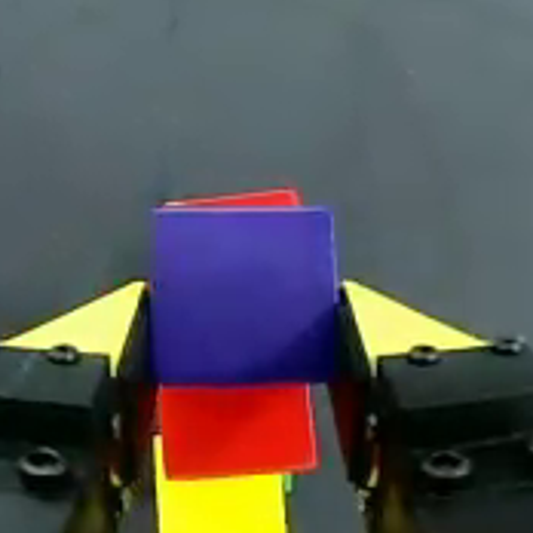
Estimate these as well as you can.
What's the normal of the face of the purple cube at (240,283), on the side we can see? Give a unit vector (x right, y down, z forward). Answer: [0.06, -0.41, -0.91]
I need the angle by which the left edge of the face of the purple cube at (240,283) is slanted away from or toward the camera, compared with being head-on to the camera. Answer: Toward by 2°.
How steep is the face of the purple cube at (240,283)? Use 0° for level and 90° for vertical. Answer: 11°.
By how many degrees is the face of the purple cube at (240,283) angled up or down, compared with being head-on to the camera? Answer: Up by 23°.
